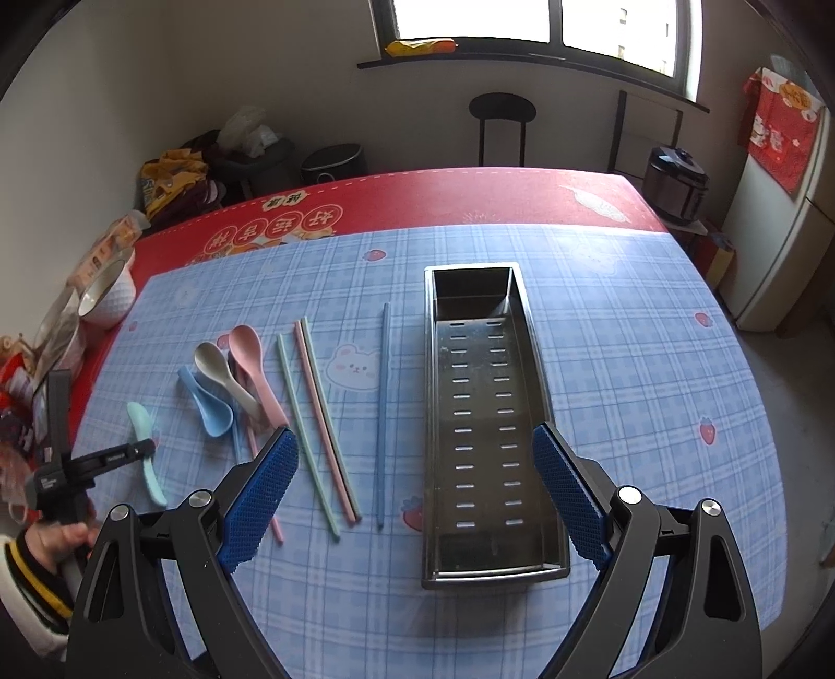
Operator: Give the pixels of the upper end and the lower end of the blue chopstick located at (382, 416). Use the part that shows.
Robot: (387, 302) and (379, 529)
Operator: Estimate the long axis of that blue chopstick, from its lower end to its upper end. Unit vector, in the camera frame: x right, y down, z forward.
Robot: x=-0.01, y=-0.82, z=0.58
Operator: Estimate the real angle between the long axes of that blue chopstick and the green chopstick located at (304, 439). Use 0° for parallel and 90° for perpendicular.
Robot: 24 deg
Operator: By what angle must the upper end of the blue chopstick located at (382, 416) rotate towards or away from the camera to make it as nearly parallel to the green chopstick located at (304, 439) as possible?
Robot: turn it away from the camera by 3 deg
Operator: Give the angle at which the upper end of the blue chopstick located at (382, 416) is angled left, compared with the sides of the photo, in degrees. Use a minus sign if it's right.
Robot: -2
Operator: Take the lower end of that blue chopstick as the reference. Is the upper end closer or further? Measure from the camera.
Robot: further
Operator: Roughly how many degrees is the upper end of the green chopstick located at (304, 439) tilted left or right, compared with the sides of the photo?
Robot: left by 16 deg
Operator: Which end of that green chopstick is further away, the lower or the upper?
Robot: upper
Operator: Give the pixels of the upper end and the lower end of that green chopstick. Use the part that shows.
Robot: (278, 334) and (338, 540)
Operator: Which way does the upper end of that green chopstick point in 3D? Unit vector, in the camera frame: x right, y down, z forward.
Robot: x=-0.42, y=-0.71, z=0.57
